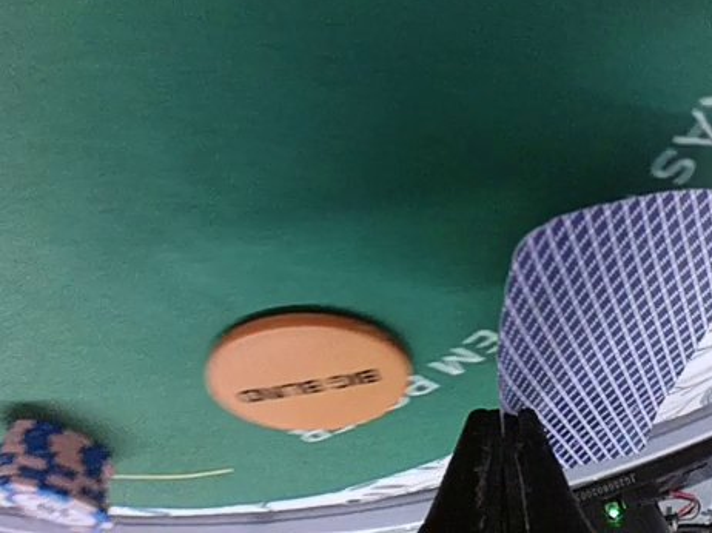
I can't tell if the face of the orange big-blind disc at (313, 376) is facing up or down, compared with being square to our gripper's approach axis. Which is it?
down
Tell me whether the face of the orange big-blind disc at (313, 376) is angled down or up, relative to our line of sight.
down
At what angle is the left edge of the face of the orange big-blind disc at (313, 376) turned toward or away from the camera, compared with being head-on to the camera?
3° toward the camera
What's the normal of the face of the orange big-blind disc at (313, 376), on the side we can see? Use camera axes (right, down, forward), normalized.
[0.06, 0.72, -0.69]
